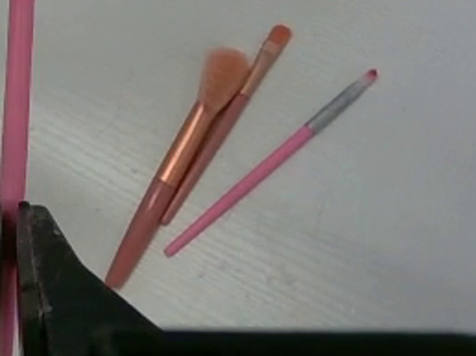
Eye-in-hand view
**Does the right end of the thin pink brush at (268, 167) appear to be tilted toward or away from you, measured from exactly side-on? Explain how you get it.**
Ends: right (376, 72); left (166, 255)
Axis, left to right (right, down, forward): [0.73, -0.66, 0.17]
Result: away

